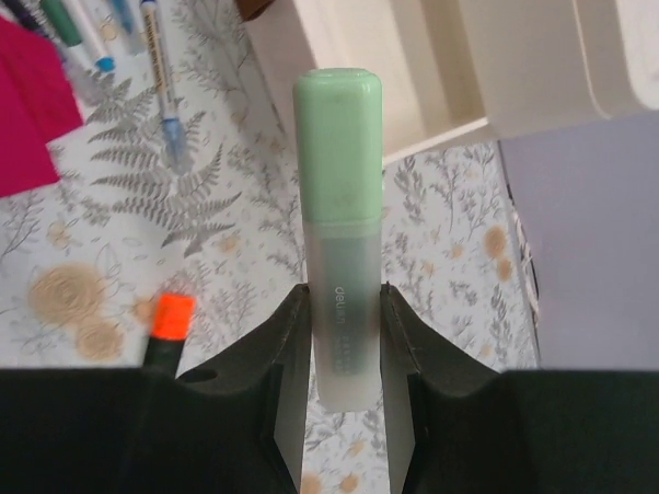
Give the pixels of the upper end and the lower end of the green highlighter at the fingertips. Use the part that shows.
[339, 69] and [347, 410]

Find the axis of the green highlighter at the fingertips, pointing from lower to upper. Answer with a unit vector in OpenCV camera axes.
[-0.03, -0.91, -0.41]

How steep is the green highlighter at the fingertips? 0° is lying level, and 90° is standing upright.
16 degrees

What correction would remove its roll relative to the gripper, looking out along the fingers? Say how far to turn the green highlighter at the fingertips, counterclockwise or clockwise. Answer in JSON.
{"turn": "clockwise", "degrees": 1}

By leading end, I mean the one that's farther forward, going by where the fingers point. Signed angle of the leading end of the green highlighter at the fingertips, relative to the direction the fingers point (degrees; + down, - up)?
-63

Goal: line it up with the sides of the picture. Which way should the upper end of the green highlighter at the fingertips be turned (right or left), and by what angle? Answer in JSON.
{"turn": "right", "degrees": 1}

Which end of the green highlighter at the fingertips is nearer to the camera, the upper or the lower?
Upper

